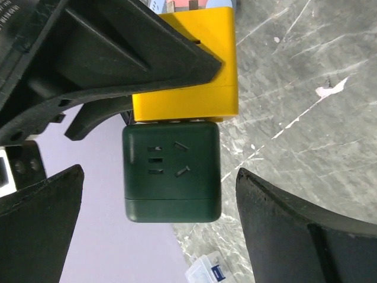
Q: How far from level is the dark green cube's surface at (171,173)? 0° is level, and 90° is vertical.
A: 59°.
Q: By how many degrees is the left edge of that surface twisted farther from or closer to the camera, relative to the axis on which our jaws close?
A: 6° farther from the camera.
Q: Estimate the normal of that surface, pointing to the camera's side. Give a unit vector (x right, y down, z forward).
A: [-0.04, 0.04, -1.00]
